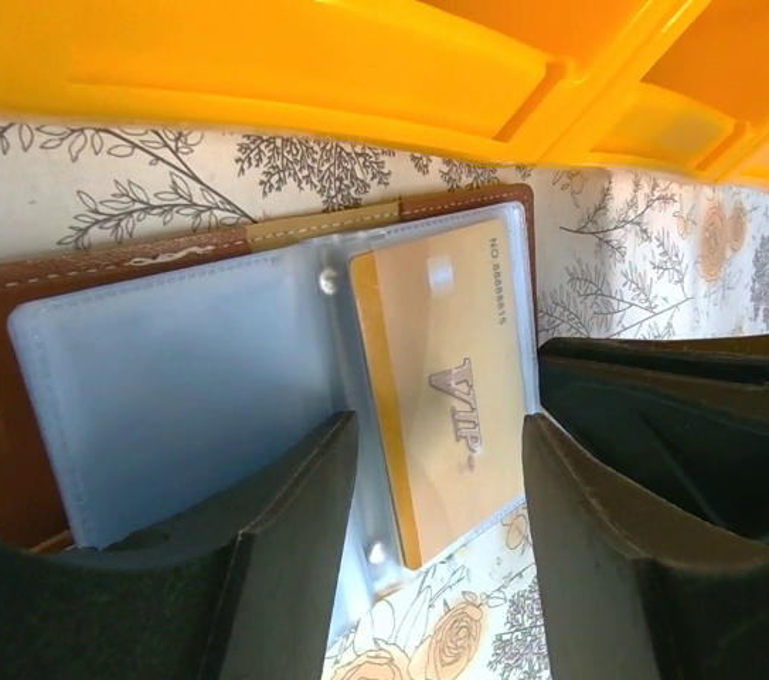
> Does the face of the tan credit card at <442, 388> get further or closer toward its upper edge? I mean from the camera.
closer
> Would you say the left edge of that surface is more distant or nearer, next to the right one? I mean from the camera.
nearer
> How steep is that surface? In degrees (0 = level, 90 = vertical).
2 degrees
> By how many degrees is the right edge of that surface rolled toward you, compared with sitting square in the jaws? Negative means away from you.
-46
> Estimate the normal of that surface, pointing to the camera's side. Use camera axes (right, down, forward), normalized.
[0.64, 0.11, -0.76]
